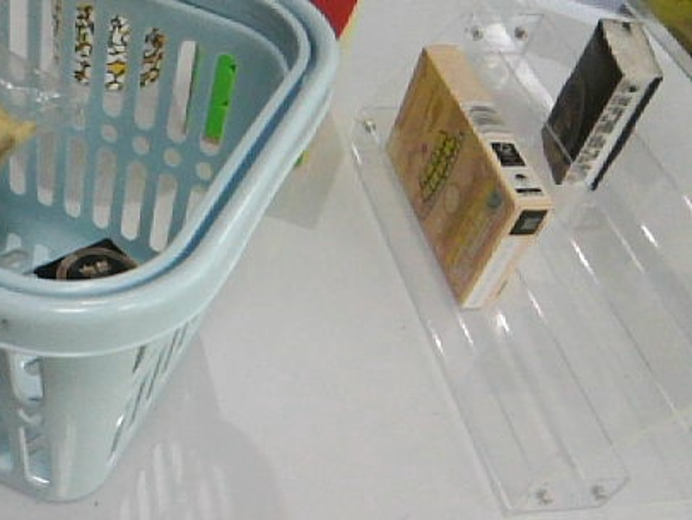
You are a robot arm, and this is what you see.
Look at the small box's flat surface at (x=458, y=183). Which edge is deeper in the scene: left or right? Left
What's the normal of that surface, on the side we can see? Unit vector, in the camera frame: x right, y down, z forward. (-0.92, 0.02, -0.39)
